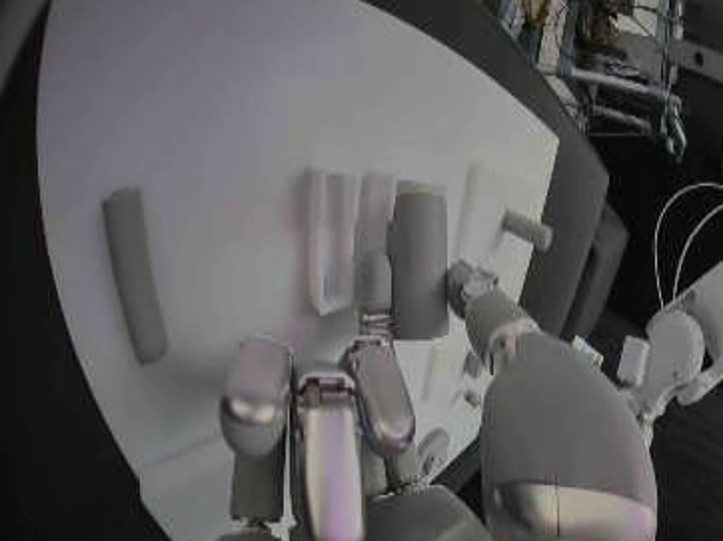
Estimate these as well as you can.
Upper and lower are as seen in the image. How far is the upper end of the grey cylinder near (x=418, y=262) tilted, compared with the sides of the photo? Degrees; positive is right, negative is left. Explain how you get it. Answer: Ends: upper (x=419, y=184); lower (x=417, y=338)
Result: 1
